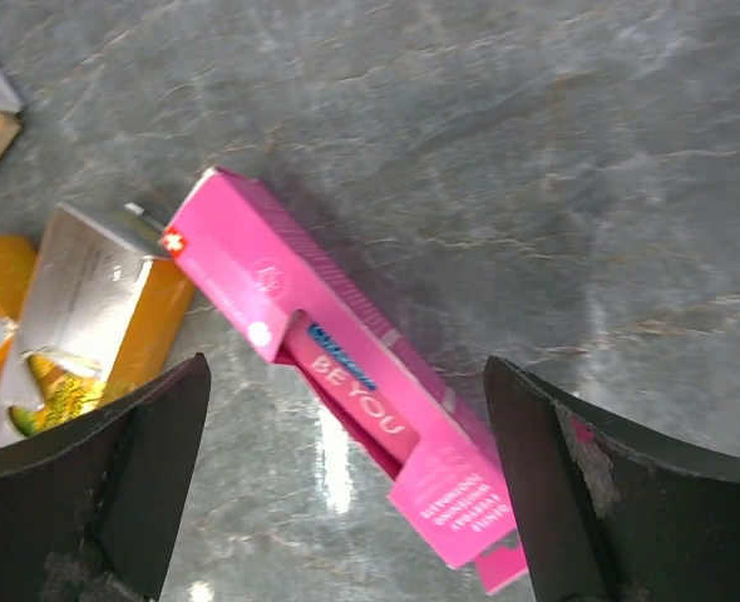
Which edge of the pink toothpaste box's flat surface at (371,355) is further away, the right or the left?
Left
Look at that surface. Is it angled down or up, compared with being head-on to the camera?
Down
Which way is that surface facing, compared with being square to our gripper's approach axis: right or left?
Left
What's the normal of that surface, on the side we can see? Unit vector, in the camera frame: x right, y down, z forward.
x=-0.24, y=0.15, z=-0.96
